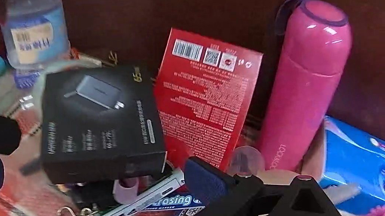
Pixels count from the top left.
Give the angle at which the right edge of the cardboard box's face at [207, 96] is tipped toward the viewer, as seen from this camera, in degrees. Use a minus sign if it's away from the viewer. 3
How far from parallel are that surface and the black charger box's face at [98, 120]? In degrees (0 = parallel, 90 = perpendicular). 41 degrees
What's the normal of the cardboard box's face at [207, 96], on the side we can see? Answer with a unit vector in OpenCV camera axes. [-0.11, 0.02, -0.99]
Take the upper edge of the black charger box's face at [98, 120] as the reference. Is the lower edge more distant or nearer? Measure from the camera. nearer
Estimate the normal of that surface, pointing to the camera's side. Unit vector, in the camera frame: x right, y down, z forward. [0.17, -0.59, -0.79]
